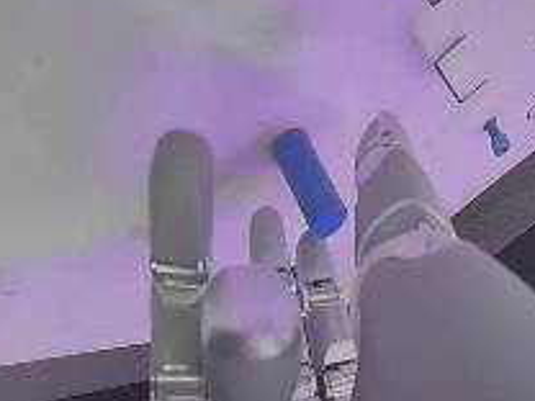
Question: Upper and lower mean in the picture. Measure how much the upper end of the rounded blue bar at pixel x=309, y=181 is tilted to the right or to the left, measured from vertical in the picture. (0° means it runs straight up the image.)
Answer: to the left by 27°

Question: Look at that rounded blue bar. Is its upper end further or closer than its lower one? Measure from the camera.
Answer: further

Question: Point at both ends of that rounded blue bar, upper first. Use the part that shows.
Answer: x=284, y=132 and x=334, y=229

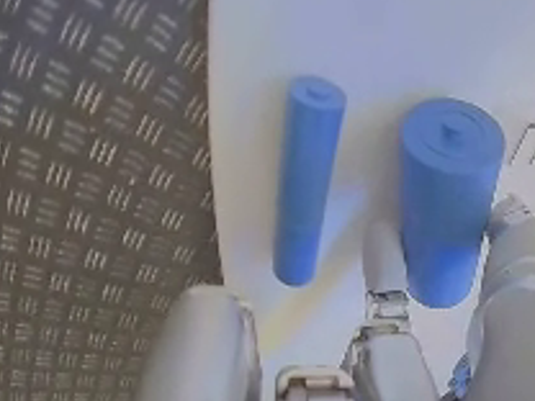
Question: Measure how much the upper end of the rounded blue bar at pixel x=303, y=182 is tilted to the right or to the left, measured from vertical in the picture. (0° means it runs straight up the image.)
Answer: to the right by 7°

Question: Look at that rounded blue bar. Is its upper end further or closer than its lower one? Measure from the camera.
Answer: closer

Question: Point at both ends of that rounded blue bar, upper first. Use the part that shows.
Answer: x=319, y=78 and x=293, y=286

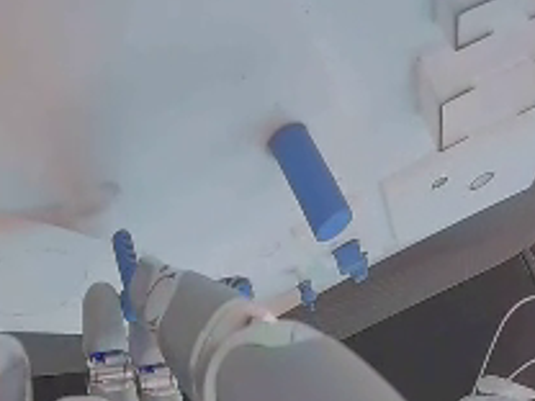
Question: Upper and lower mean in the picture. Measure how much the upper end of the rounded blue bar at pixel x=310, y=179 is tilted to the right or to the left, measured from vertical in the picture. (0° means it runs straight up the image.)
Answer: to the left by 26°

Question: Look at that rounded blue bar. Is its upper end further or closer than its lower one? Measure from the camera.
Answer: further

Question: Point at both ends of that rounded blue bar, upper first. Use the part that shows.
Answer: x=283, y=126 and x=336, y=234

